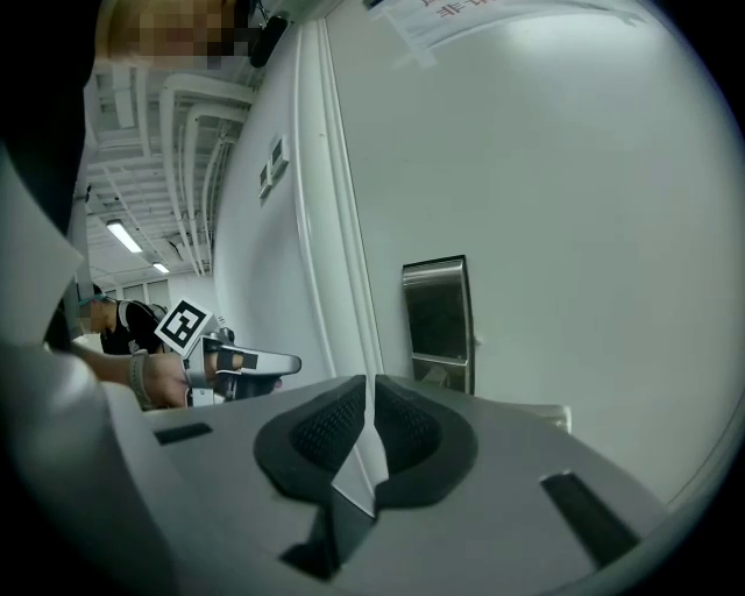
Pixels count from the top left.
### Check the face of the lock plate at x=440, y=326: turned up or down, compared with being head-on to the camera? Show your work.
Normal (right, down, forward): x=-0.65, y=0.14, z=-0.74
Result: Down.

